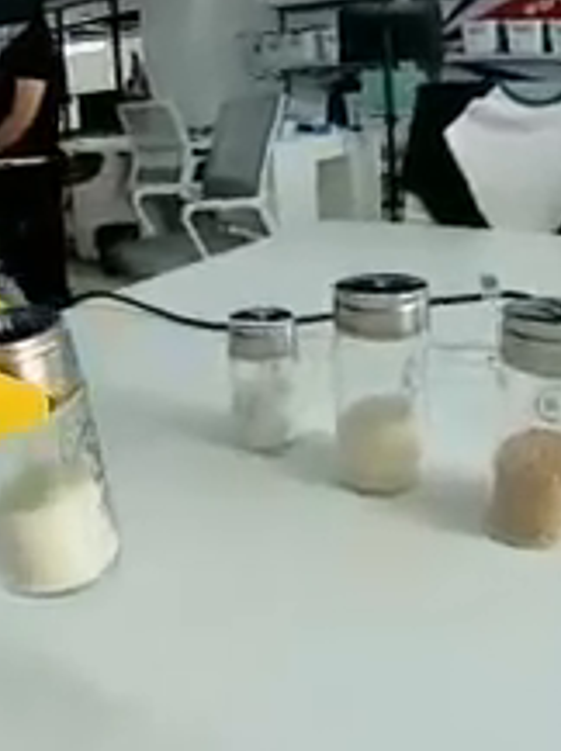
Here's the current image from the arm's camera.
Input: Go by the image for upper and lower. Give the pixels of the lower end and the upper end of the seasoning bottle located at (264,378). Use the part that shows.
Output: (266,451) and (262,306)
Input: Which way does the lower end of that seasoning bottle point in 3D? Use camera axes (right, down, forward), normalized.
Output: (0.02, 0.94, 0.33)
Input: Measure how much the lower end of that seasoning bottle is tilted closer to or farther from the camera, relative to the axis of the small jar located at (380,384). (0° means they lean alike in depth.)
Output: 1 degree closer.
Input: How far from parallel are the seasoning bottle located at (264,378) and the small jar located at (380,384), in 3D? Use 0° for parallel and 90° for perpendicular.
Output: 2 degrees.
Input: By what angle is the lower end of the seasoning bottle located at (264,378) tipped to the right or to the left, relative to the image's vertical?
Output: 2 degrees right.
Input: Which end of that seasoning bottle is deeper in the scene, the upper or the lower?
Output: Lower.
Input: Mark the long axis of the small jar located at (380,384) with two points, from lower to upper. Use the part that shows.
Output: (378,493) and (379,275)
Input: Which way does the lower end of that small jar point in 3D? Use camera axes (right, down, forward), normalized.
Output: (0.04, 0.93, 0.36)
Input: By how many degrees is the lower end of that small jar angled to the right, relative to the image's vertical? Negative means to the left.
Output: 0
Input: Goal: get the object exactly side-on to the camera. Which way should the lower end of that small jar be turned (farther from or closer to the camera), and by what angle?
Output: Turn it 22 degrees closer to the camera.
